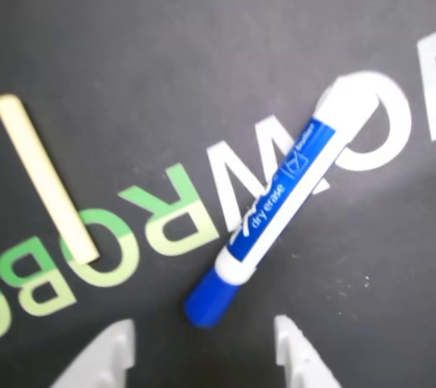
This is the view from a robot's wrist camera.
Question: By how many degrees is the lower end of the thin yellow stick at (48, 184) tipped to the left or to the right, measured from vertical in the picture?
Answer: 27° to the right.

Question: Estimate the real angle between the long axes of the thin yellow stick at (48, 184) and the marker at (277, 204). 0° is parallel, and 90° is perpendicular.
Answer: 58°.

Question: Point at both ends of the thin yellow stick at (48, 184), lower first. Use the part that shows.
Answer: (89, 261) and (4, 95)

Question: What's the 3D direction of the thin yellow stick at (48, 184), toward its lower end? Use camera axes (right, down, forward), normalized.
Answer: [0.41, 0.91, 0.07]

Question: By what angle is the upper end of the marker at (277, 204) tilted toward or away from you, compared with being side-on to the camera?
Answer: 14° toward me.

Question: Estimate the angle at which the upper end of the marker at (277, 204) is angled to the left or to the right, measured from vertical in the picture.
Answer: 36° to the right.

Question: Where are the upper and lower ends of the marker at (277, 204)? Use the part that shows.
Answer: (365, 83) and (191, 322)

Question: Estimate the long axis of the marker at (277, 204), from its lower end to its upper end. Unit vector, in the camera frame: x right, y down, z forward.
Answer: [0.53, -0.80, -0.28]

